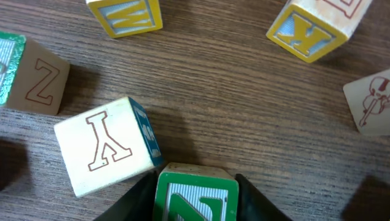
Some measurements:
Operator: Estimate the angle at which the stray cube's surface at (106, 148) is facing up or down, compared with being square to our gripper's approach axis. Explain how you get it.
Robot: Normal (right, down, forward): (0.04, -0.09, -1.00)
Fingers: (0.01, -0.42, 0.91)
Result: 30 deg up
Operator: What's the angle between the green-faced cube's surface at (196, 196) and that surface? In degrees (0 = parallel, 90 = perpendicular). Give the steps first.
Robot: Normal (right, down, forward): (0.02, -0.13, -0.99)
Other normal: (0.04, -0.09, -1.00)
Result: 3 deg
